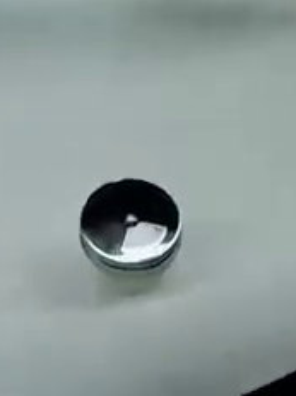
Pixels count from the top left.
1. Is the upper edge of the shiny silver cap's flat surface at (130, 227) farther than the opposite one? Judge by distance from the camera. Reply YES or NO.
YES
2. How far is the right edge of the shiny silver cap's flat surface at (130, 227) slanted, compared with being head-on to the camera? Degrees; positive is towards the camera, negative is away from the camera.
-2
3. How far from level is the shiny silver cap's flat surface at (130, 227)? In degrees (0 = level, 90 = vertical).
2°
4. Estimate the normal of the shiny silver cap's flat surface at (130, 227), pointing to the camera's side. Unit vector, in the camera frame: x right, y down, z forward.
(0.07, -0.36, -0.93)
